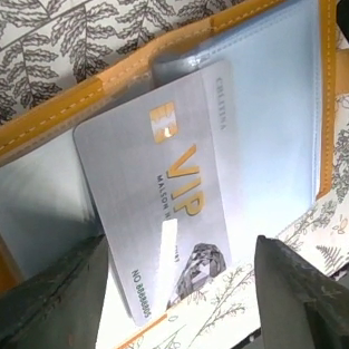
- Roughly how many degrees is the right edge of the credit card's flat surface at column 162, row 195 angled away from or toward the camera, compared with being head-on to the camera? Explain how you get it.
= Normal (right, down, forward): [0.64, 0.33, -0.69]
Result: away by 42 degrees
